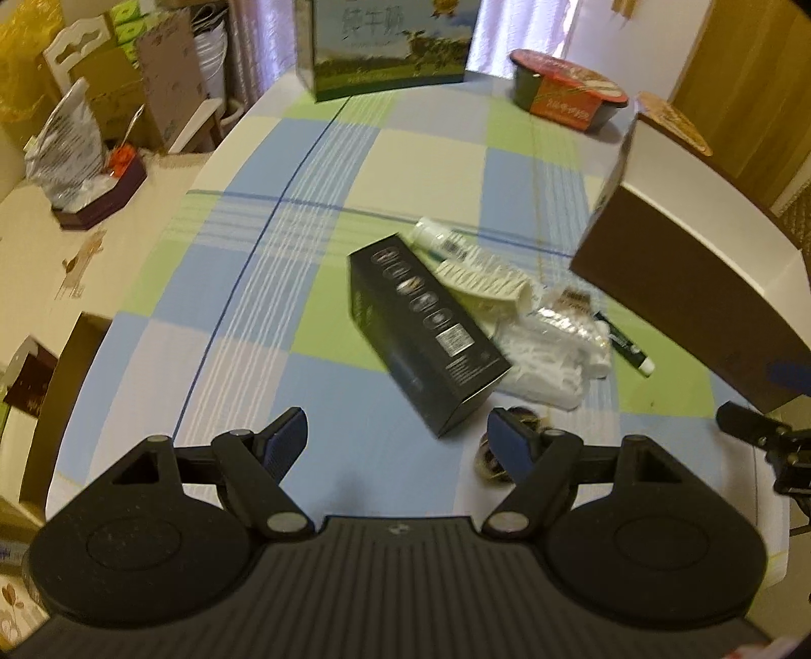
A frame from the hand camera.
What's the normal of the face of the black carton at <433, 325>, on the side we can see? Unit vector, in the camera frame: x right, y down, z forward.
(0.09, -0.50, -0.86)
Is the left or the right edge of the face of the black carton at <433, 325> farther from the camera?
Right.
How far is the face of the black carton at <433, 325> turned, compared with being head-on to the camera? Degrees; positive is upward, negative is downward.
31
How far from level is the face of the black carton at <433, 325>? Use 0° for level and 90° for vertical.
2°.
